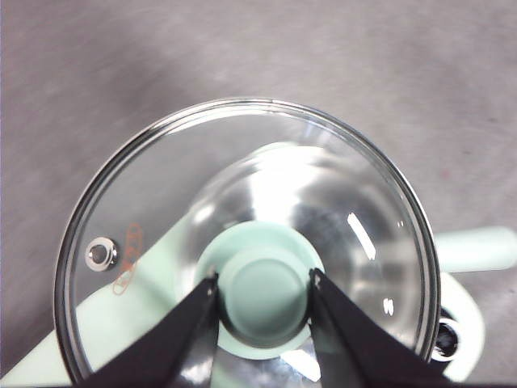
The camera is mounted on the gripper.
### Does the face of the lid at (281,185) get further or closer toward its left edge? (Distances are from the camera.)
Closer.

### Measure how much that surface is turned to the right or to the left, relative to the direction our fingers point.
7 degrees right.

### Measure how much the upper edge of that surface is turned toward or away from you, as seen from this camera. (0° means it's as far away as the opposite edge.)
7 degrees away.

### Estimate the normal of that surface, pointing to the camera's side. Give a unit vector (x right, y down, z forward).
x=0.09, y=-0.10, z=-0.99

